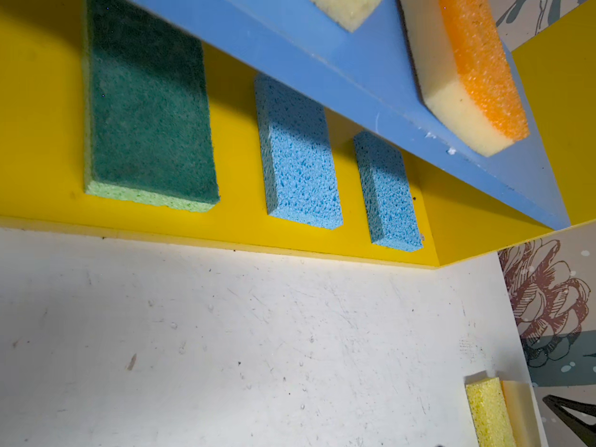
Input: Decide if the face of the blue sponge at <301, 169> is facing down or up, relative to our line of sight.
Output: Up
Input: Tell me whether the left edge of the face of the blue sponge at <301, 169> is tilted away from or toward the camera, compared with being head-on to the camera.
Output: Toward
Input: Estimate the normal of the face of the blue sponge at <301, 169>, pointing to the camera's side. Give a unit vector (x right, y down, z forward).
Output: x=0.67, y=-0.37, z=-0.65
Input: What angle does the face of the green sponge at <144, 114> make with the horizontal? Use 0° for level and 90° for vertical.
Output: 1 degree
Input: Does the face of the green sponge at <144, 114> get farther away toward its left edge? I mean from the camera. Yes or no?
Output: No
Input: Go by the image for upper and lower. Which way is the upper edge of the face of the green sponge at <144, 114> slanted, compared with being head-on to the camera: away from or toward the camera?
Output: Away
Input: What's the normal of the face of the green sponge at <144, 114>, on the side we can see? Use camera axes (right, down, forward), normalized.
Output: x=0.67, y=-0.36, z=-0.65
